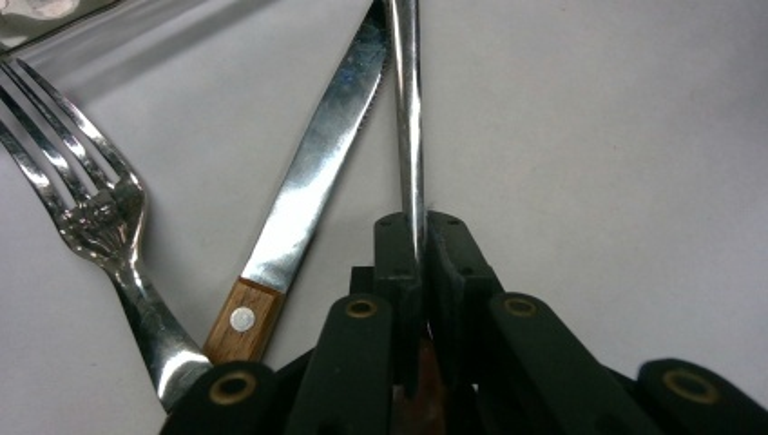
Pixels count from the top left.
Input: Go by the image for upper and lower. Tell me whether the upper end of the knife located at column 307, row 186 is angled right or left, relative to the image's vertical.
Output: Right
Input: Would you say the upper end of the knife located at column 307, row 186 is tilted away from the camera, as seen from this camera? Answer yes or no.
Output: Yes
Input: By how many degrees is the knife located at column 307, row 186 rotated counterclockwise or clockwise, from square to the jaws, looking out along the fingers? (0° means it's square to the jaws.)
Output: 24 deg clockwise
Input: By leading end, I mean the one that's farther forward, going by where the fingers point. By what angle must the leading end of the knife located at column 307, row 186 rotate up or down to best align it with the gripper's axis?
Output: Turn it 50 deg down
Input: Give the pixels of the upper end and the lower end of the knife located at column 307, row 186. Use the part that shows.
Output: column 389, row 6 and column 224, row 366
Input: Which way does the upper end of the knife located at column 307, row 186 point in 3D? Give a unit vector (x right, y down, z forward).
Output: (0.32, -0.88, 0.36)
